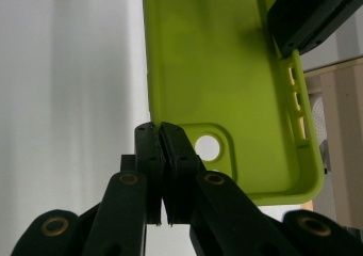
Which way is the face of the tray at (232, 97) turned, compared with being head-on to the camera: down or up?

up

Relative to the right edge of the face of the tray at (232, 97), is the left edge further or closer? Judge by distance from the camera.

closer

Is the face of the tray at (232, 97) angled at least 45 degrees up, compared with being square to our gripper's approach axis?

no

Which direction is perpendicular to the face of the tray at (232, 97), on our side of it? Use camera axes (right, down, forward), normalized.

x=0.16, y=-0.18, z=-0.97

